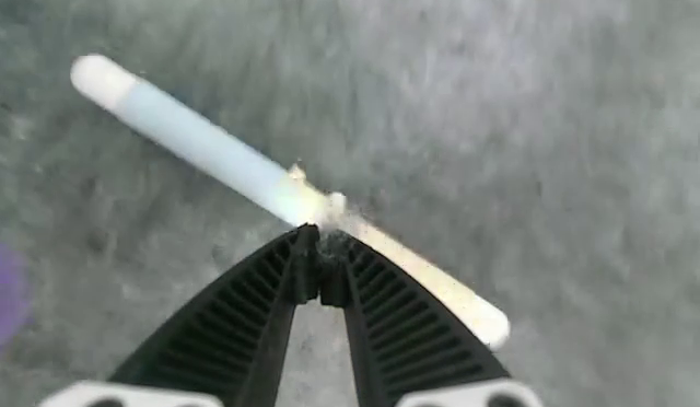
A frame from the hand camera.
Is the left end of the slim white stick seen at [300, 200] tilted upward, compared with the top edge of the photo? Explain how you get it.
Ends: left [71, 67]; right [513, 324]
Result: Yes.
